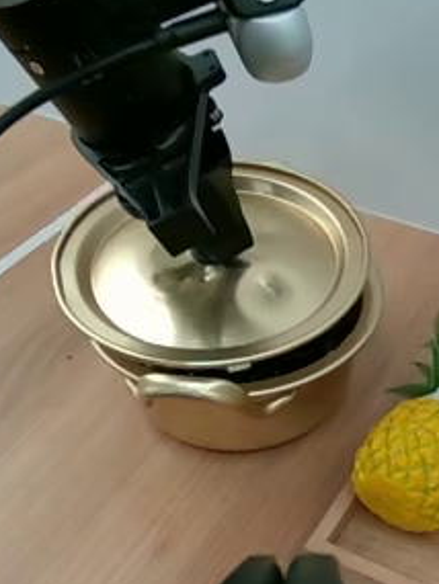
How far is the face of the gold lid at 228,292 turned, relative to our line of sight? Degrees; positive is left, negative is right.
6
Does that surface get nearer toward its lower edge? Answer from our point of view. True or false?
True
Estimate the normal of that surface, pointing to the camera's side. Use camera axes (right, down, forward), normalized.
(-0.08, -0.72, -0.69)
